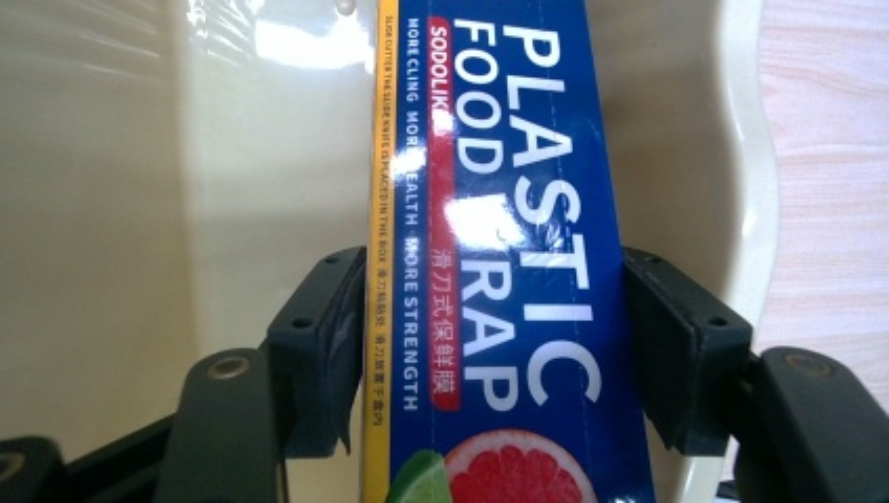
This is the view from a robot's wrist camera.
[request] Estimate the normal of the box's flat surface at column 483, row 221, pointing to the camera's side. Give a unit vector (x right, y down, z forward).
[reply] [0.13, -0.21, -0.97]
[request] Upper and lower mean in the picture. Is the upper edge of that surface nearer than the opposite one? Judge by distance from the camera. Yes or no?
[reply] no
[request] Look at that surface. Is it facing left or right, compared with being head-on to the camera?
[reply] right
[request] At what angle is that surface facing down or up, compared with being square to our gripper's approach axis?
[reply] 30 degrees up
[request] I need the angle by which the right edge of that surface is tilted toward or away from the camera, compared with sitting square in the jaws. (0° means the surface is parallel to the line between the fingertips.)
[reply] 8 degrees away
